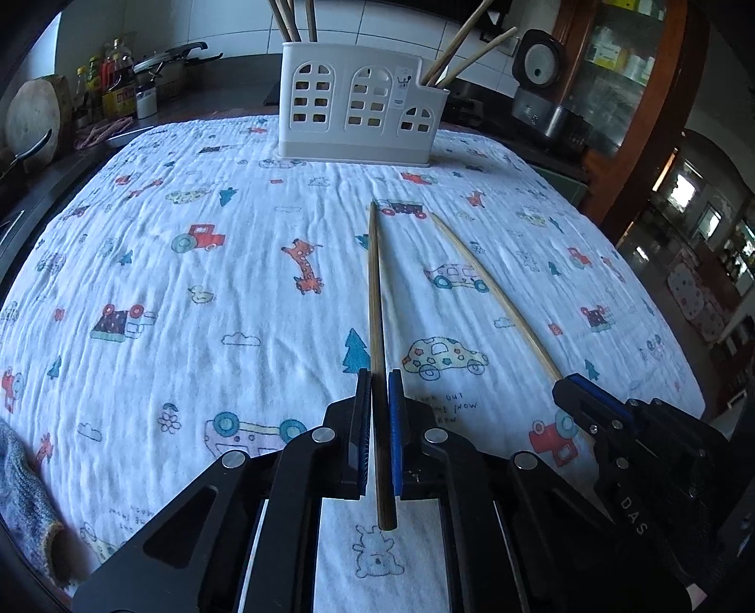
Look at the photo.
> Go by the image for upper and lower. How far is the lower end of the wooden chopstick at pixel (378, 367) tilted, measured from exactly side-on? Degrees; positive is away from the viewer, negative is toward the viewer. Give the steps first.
Ends: lower (386, 530); upper (371, 201)
Axis, upper to lower (right, down, forward): x=0.04, y=0.71, z=-0.70
Result: -48
